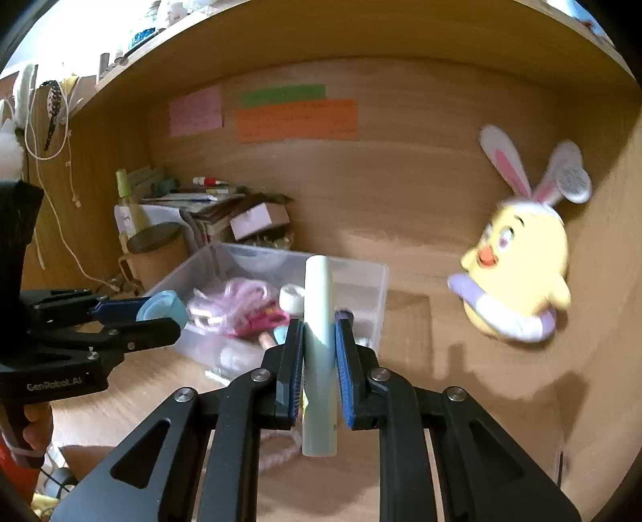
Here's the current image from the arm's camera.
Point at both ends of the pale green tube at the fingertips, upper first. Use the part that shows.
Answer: 318,255 and 320,456
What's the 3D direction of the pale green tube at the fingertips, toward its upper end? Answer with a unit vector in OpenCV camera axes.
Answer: x=-0.02, y=-0.79, z=0.61
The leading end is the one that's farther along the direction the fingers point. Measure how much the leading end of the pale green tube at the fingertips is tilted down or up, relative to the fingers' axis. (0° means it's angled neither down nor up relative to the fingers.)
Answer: up by 39°
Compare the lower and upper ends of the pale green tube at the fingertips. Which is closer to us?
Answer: lower
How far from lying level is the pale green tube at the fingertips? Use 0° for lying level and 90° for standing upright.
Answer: 22°
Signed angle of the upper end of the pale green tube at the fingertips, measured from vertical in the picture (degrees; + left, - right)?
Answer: 1
